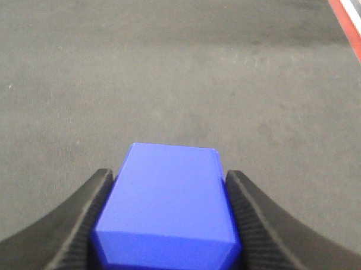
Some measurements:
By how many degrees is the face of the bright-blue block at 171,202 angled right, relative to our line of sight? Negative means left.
4

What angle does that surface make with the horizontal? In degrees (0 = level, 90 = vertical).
28°

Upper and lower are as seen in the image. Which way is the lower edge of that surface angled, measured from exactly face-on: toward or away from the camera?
toward the camera

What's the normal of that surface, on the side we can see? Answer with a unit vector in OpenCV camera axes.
x=0.06, y=-0.90, z=-0.44

